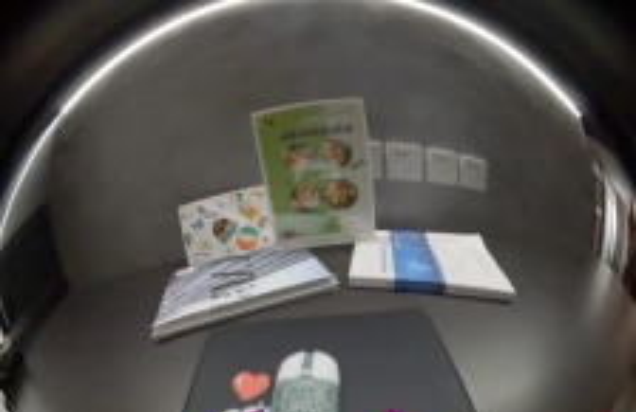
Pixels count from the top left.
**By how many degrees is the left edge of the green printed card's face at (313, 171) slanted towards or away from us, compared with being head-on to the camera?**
0°

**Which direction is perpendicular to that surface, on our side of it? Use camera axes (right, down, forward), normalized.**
x=0.01, y=0.21, z=-0.98

